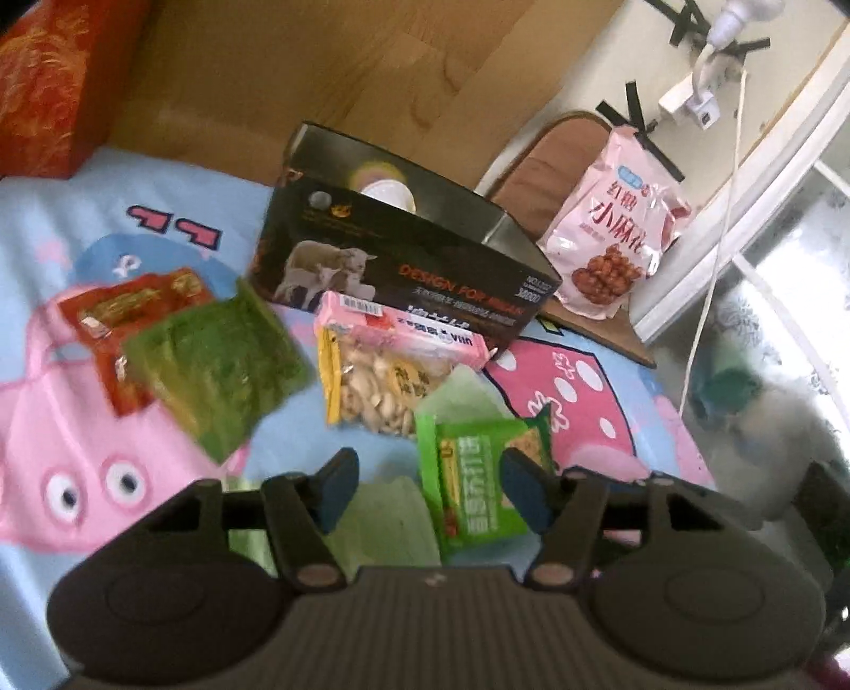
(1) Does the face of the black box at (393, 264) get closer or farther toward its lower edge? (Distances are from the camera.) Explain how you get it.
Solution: Normal (right, down, forward): (0.21, 0.68, -0.70)
Result: Farther
